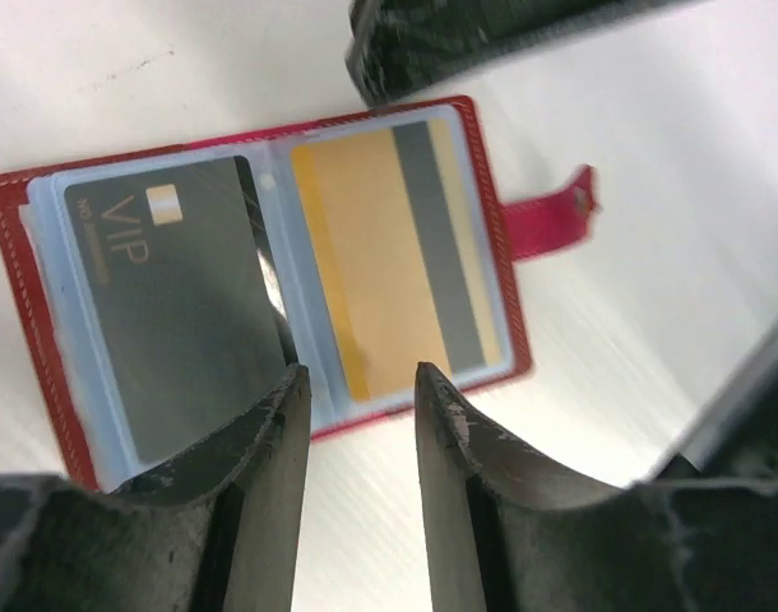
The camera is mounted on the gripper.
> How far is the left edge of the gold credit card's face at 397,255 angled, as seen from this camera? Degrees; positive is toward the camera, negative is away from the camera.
17
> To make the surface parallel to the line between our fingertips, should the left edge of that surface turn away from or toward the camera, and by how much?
Turn it away from the camera by 14 deg.
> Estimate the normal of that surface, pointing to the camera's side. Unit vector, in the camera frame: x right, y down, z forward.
x=0.28, y=0.01, z=-0.96
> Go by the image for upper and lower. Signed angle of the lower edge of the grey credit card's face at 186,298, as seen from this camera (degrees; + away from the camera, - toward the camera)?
0
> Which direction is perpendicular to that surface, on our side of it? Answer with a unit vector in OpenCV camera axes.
x=0.28, y=0.01, z=-0.96
